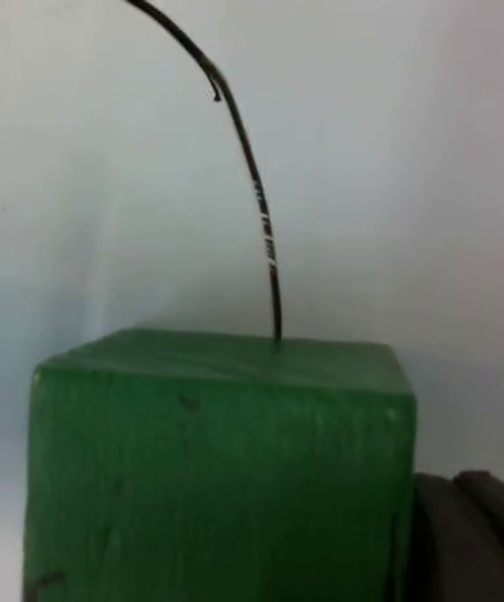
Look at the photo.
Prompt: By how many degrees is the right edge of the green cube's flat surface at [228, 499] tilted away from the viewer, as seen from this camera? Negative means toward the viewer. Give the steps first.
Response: Normal (right, down, forward): (-0.04, 0.00, -1.00)
Result: -5

